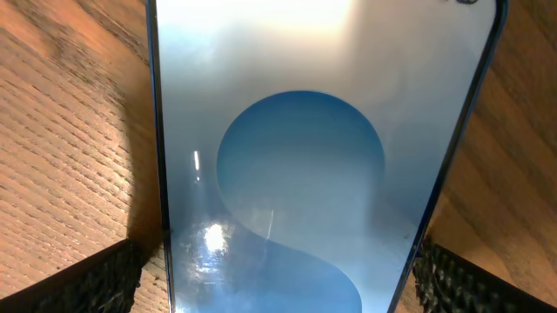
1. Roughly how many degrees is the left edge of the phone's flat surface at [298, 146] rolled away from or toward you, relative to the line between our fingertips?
toward me by 1°
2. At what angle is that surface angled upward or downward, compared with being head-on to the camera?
downward by 19°
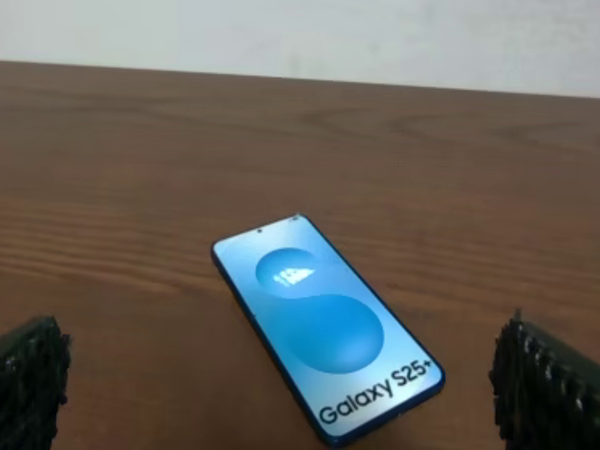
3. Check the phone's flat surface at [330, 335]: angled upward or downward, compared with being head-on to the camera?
upward
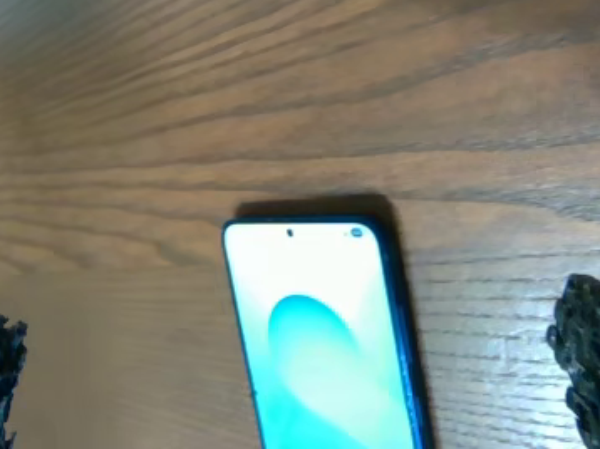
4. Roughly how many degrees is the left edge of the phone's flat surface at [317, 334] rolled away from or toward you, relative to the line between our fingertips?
away from me by 42°
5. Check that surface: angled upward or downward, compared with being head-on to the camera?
downward
